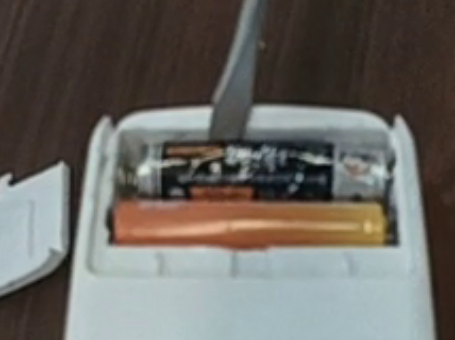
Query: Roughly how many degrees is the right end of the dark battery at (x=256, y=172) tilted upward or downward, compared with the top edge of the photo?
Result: 1 deg downward.
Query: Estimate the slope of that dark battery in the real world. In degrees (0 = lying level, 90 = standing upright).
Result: 27 deg.
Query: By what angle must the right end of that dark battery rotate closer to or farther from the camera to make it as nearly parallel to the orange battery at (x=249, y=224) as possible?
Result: Turn it 3 deg farther from the camera.
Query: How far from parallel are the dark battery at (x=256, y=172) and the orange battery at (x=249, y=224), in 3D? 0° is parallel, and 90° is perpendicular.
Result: 3 deg.
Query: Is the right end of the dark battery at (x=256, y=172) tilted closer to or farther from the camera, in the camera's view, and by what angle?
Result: 1 deg closer to the camera.
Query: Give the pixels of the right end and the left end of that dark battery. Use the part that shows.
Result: (x=390, y=175) and (x=122, y=171)
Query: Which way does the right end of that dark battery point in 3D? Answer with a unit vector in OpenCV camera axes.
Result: [1.00, 0.01, -0.05]
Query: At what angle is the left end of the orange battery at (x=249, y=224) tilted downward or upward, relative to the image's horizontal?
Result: 1 deg upward.
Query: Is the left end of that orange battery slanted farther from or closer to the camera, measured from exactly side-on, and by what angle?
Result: 2 deg closer to the camera.
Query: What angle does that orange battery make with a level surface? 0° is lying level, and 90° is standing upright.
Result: 29 deg.
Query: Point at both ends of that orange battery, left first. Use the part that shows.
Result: (x=113, y=223) and (x=386, y=226)
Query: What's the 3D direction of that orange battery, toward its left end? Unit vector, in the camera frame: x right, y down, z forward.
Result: [-1.00, -0.01, 0.00]
